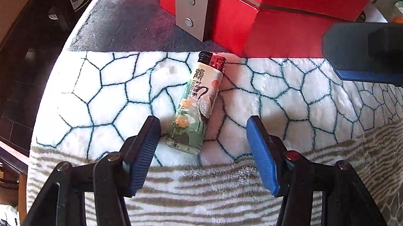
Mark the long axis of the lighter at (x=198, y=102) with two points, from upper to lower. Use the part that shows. (x=215, y=53) and (x=180, y=151)
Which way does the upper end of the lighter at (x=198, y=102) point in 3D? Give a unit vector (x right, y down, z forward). [0.29, -0.89, 0.36]
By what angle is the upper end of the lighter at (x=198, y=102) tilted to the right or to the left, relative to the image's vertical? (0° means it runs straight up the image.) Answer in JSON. {"direction": "right", "degrees": 19}
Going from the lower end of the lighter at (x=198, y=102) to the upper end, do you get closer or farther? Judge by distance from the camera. Farther
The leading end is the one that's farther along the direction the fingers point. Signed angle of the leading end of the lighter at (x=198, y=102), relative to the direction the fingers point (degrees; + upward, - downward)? 40
